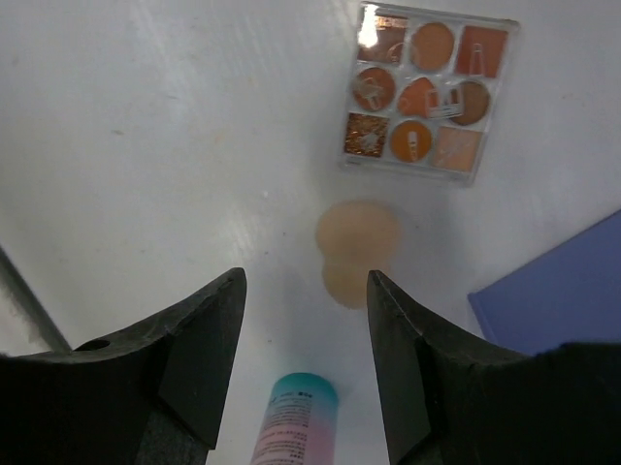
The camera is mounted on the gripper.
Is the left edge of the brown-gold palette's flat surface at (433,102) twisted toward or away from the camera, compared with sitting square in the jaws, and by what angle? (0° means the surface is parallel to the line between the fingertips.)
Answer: 7 degrees away
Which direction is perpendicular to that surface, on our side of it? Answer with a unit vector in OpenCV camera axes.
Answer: x=-0.15, y=0.35, z=-0.93
